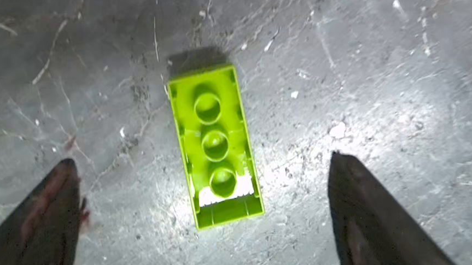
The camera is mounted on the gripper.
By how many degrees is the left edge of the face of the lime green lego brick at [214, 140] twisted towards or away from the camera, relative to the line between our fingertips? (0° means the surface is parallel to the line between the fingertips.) Towards by 1°
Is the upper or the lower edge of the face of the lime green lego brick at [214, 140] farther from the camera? Lower
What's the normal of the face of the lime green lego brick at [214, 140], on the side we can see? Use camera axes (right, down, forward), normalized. (0.10, 0.37, -0.93)
